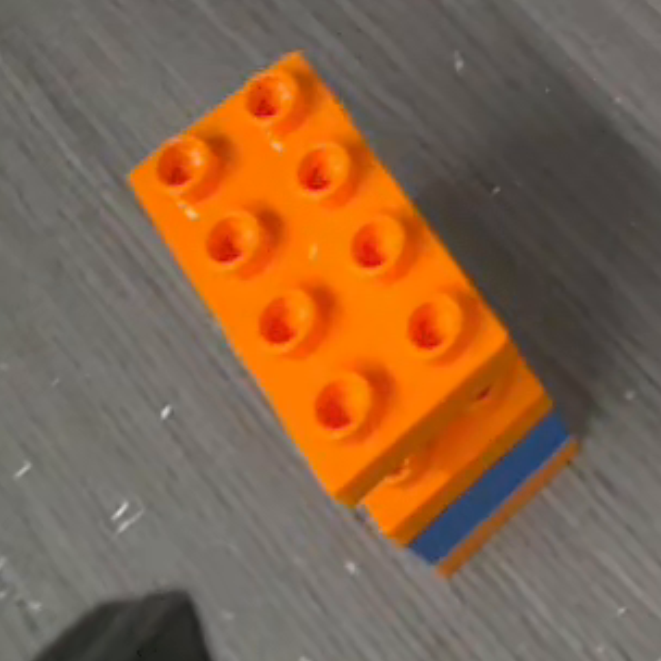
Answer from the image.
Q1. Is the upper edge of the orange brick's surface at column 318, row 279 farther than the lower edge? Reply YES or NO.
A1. YES

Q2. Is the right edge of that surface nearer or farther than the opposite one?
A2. nearer

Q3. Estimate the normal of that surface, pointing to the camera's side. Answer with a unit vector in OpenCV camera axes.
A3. (-0.32, -0.27, -0.91)

